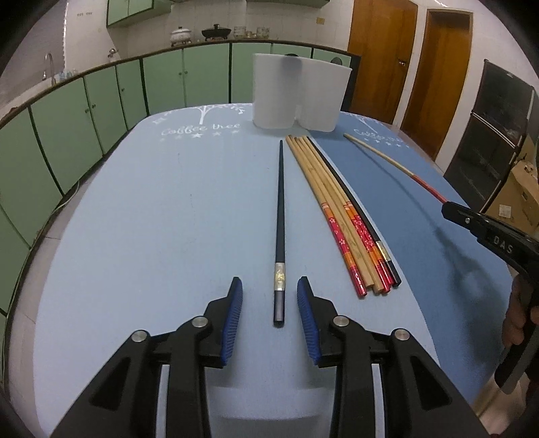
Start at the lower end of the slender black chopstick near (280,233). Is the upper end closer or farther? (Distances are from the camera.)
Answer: farther
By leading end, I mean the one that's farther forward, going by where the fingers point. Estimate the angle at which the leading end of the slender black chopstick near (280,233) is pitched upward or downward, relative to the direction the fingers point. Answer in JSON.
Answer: {"direction": "up", "degrees": 33}
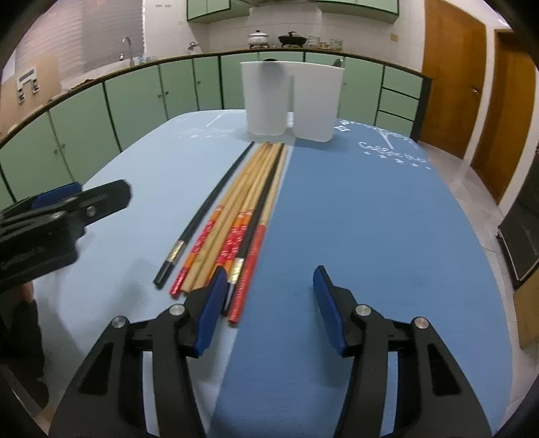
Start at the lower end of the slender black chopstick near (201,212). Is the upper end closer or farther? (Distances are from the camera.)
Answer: farther
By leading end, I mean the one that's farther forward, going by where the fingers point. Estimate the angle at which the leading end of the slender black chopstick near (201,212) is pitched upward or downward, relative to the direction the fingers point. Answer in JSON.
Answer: {"direction": "up", "degrees": 29}
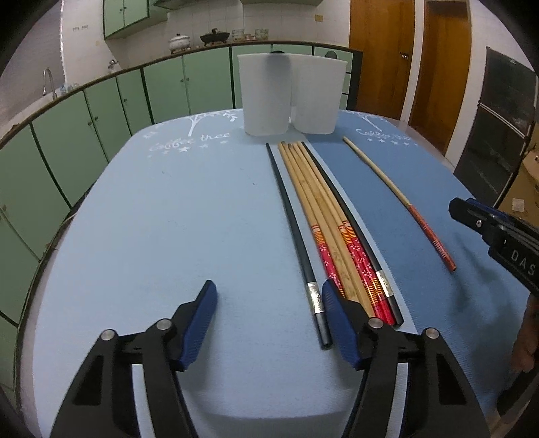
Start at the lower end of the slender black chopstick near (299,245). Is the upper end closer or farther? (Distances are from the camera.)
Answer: farther
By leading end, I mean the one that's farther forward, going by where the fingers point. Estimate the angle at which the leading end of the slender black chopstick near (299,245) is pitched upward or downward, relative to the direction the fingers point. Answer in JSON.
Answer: {"direction": "up", "degrees": 32}
